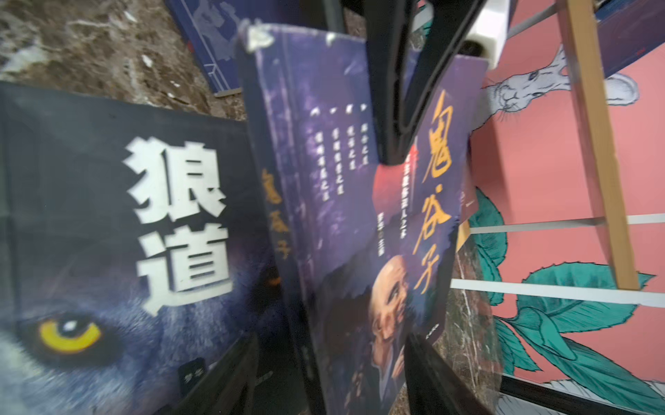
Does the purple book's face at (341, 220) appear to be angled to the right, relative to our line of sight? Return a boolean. True
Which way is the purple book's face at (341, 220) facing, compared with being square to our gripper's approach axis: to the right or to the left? Right
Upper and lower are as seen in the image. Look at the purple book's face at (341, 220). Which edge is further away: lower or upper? Lower
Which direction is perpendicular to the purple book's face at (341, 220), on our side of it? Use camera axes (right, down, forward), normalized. x=0.69, y=0.19, z=-0.70
